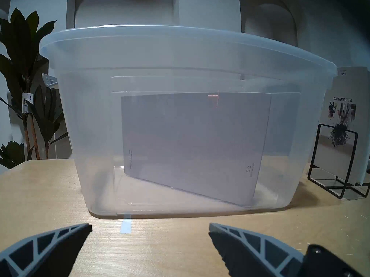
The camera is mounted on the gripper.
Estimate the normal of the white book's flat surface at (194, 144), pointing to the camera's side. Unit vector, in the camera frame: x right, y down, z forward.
[0.23, 0.26, -0.94]
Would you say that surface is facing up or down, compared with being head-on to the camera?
Down.
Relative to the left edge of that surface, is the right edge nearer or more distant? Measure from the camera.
More distant.
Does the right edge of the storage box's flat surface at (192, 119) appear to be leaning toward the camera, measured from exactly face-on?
No.
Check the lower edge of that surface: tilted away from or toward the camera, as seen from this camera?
Away from the camera.
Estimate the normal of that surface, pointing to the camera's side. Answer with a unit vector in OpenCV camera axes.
[0.23, 0.27, -0.93]
